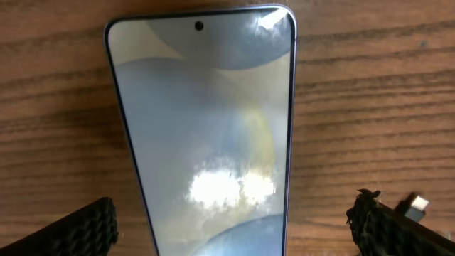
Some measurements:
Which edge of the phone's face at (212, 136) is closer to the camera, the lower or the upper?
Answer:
Upper
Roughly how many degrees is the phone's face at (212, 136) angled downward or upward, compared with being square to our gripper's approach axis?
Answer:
Up by 5 degrees
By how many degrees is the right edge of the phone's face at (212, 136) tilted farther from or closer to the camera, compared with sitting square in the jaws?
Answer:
Farther by 1 degree
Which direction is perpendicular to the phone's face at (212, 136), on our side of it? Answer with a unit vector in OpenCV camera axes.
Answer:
[0.01, 0.35, -0.94]
